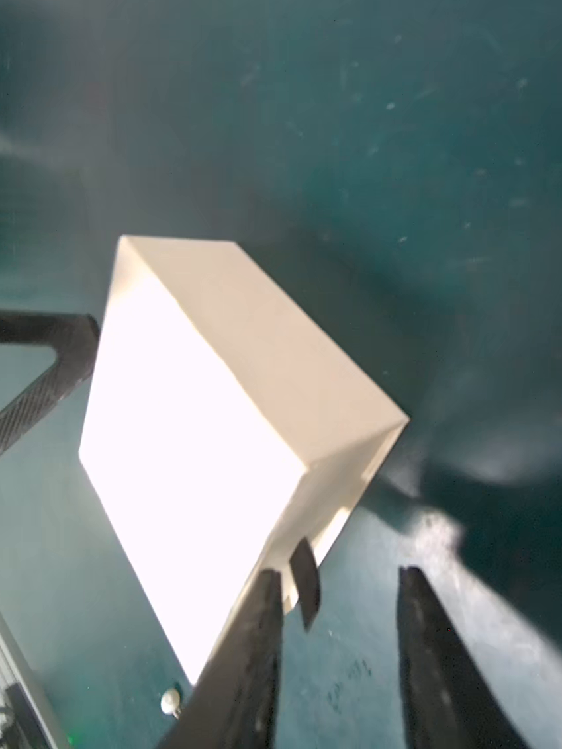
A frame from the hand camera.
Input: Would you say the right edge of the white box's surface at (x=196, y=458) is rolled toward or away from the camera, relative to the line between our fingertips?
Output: toward
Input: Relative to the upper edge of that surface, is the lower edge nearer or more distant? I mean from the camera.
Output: more distant
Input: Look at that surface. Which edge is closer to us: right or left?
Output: right
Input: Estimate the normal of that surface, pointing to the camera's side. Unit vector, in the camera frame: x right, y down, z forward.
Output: [-0.72, 0.14, -0.68]
